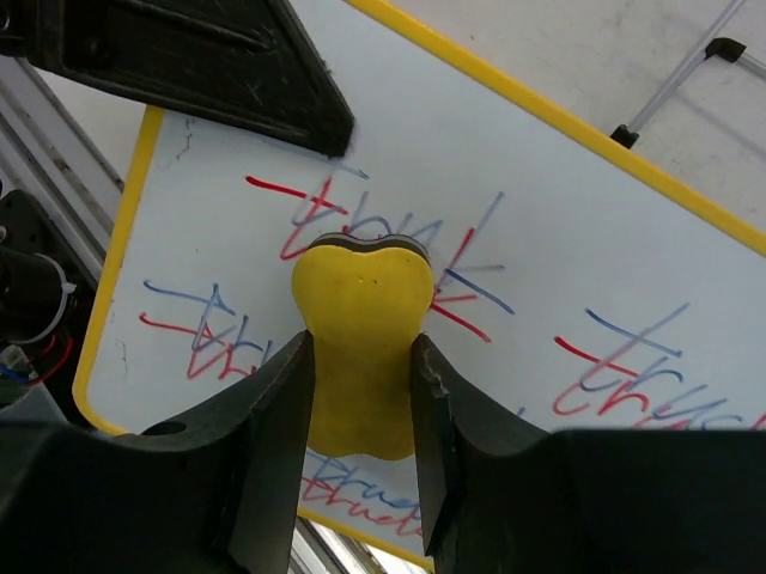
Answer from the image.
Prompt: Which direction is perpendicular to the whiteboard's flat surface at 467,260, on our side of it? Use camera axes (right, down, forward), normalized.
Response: (-0.09, 0.44, -0.89)

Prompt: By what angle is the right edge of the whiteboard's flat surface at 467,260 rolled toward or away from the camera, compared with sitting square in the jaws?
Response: 5° toward

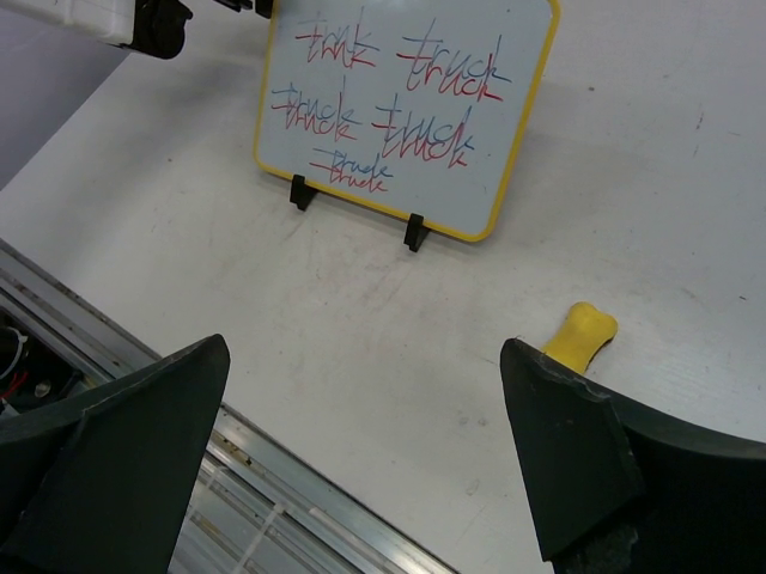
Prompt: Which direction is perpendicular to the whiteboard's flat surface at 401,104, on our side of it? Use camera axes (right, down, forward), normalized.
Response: (-0.49, 0.19, -0.85)

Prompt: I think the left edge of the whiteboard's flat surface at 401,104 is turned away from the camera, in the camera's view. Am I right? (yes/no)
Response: yes

